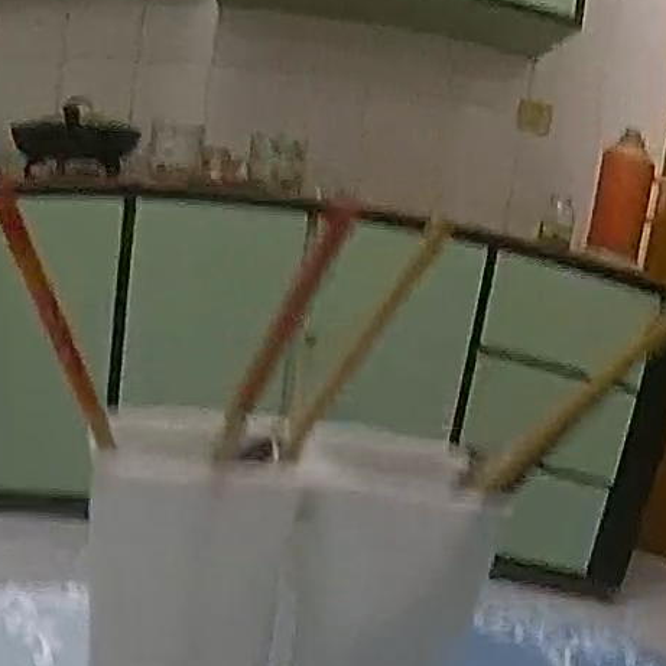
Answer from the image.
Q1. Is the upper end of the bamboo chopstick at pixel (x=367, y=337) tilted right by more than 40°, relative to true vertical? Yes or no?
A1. no

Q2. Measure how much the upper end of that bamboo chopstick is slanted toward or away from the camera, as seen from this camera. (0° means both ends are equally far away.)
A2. away from the camera by 7°

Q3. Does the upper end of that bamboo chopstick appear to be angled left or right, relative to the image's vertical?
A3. right

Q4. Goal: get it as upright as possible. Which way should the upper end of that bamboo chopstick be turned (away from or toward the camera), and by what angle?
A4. turn it toward the camera by 14°

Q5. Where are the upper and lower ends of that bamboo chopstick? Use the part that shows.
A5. (x=451, y=223) and (x=286, y=454)

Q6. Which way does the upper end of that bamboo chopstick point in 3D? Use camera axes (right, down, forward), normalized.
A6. [0.55, -0.83, 0.10]

